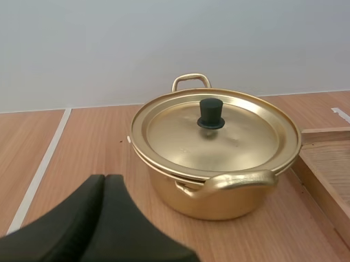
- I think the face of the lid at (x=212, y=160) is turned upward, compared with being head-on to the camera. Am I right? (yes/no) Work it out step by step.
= Normal (right, down, forward): x=-0.02, y=-0.83, z=-0.56
Result: yes
